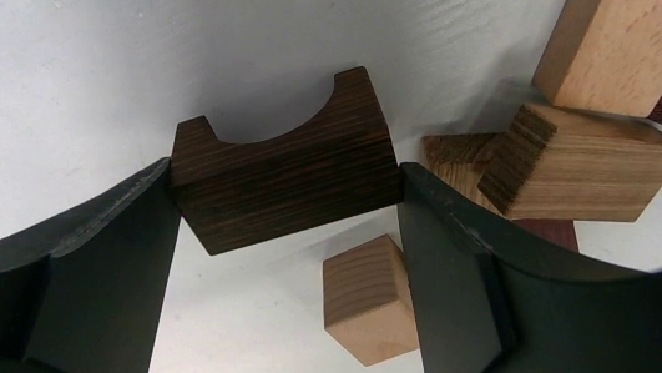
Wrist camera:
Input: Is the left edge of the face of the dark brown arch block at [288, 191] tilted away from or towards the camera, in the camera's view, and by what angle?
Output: 0°.
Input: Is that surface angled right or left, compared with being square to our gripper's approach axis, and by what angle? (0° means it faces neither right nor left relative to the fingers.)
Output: 2° right.
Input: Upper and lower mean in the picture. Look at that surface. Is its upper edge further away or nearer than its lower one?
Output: Nearer.
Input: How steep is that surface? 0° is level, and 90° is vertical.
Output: 2°.
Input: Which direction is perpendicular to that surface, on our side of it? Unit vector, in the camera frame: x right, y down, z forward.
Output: x=0.07, y=0.65, z=-0.76
